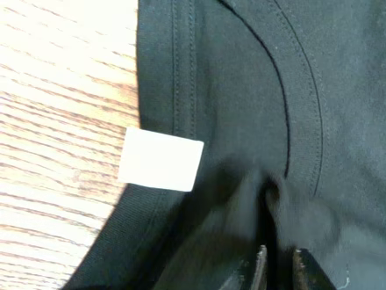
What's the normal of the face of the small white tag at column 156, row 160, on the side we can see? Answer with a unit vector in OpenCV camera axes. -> (-0.20, 0.00, -0.98)
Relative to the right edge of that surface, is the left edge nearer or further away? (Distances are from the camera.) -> further away
